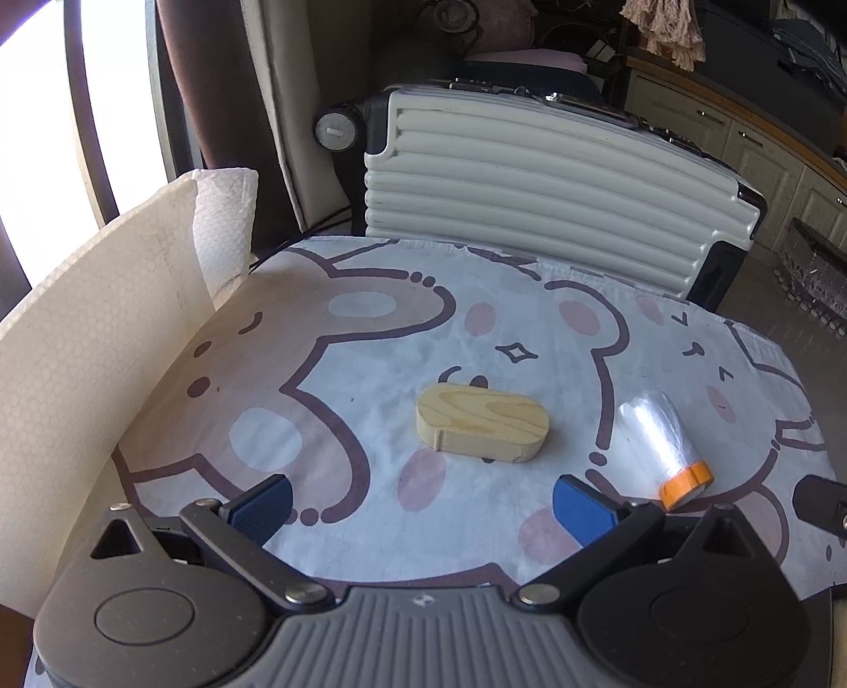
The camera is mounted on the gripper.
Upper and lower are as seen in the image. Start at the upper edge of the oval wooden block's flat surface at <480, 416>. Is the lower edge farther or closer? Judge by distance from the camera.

Closer

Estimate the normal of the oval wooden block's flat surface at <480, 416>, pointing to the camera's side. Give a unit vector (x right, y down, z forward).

x=0.03, y=-0.69, z=-0.72

